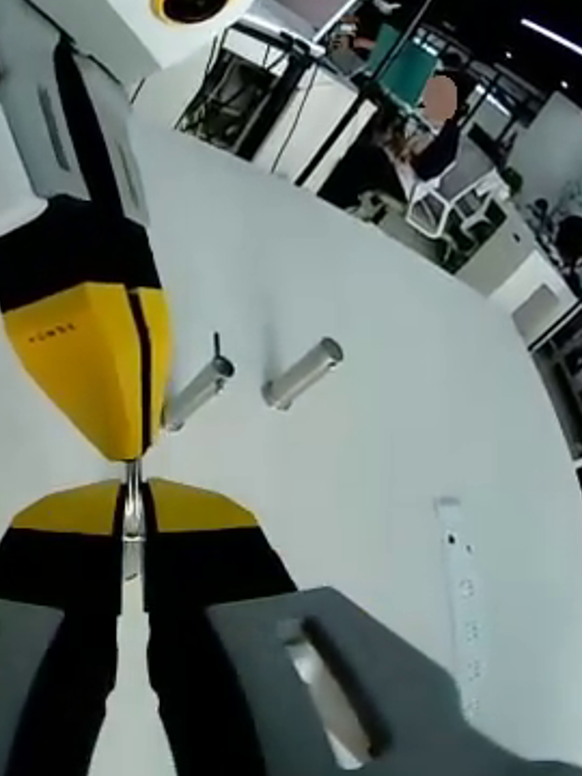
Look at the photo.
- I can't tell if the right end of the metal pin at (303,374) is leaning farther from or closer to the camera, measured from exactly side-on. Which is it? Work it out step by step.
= Ends: right (338,344); left (267,403)
Axis, left to right (right, down, forward): (0.63, -0.50, -0.60)
Result: closer
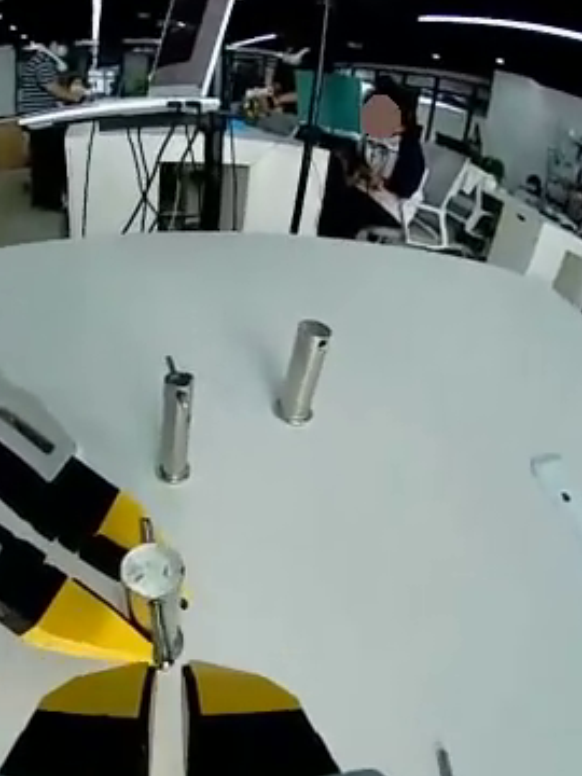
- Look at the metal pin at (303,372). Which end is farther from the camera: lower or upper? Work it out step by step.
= Ends: upper (317,321); lower (288,423)
Axis, lower to upper (right, down, forward): (0.23, -0.79, -0.57)
Result: lower
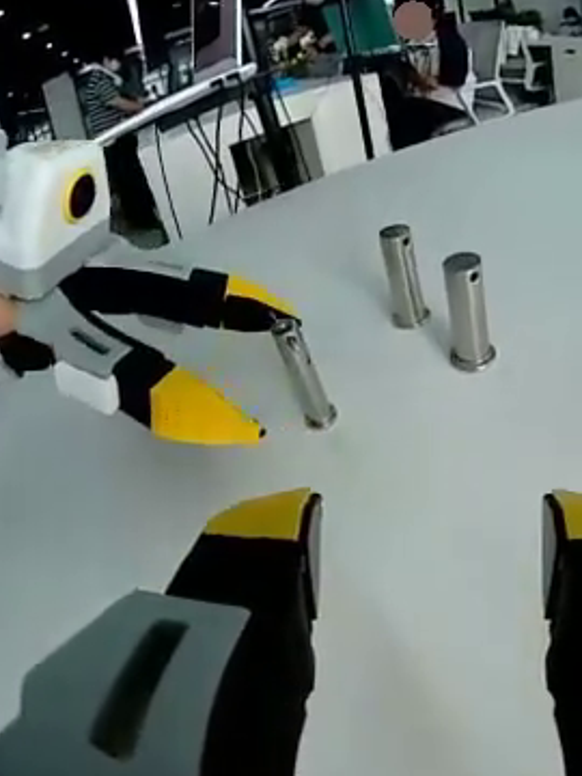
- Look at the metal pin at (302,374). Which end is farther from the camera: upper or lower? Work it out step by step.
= Ends: upper (281,319); lower (325,428)
Axis, lower to upper (right, down, forward): (-0.31, -0.71, -0.63)
Result: lower
